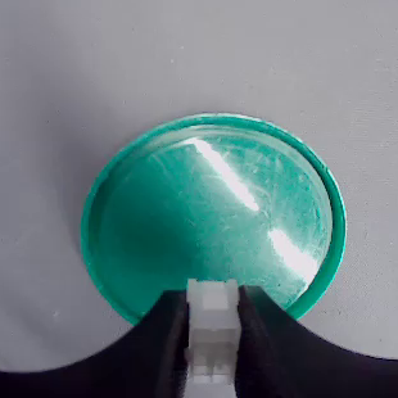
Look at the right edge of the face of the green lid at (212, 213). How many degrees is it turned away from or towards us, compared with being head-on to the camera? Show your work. Normal (right, down, forward): x=0.02, y=0.18, z=-0.98
Result: away by 3 degrees
